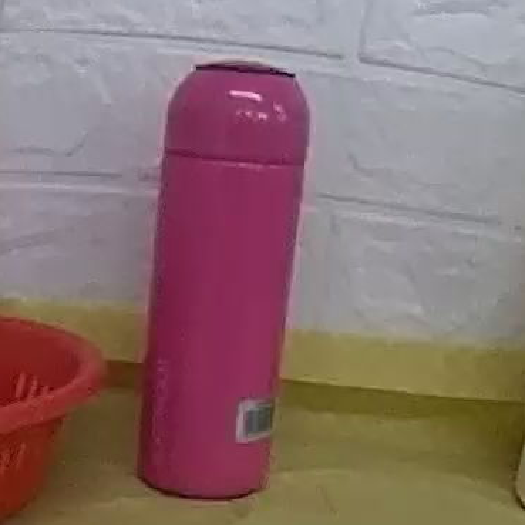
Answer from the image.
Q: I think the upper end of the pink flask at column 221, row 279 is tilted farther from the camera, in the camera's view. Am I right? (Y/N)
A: N
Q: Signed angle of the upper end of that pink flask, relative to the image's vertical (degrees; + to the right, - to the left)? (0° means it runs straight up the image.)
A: 3
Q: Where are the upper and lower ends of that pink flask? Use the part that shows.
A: column 236, row 61 and column 210, row 501
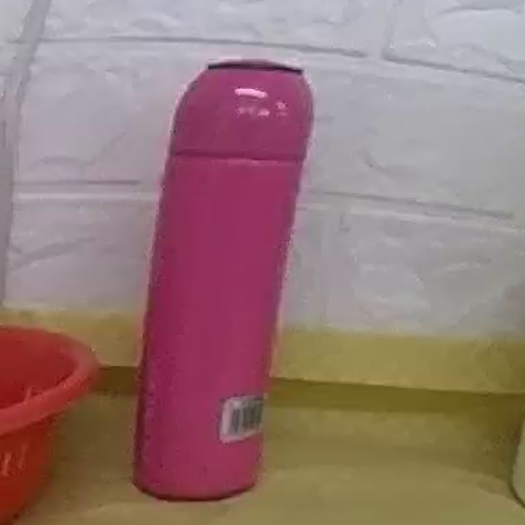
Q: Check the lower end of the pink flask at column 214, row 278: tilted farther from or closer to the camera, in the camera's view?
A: Farther from the camera.
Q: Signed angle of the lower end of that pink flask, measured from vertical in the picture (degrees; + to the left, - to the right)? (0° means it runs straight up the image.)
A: 8
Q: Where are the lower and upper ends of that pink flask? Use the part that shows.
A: column 193, row 499 and column 255, row 61
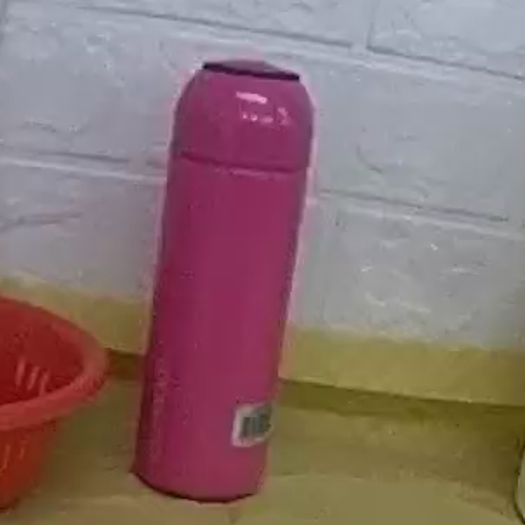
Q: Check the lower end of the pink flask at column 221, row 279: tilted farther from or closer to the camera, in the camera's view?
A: Farther from the camera.
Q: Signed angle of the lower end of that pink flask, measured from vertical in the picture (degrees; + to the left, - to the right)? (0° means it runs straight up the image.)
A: 8
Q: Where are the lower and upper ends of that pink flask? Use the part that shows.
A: column 189, row 498 and column 253, row 61
